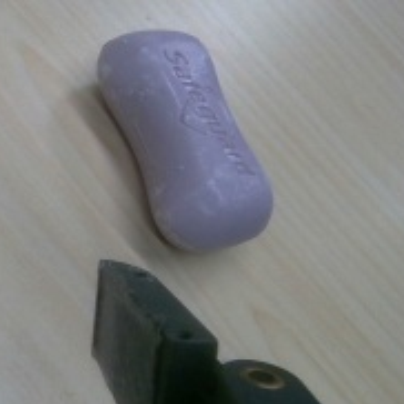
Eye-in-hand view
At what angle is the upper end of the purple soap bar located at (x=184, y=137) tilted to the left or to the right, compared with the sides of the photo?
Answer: 23° to the left
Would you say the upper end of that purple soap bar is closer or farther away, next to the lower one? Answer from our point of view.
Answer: Farther away
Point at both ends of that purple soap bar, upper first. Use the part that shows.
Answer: (x=136, y=25) and (x=230, y=246)
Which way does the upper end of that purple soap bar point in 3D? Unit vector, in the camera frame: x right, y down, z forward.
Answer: x=-0.37, y=-0.91, z=0.20
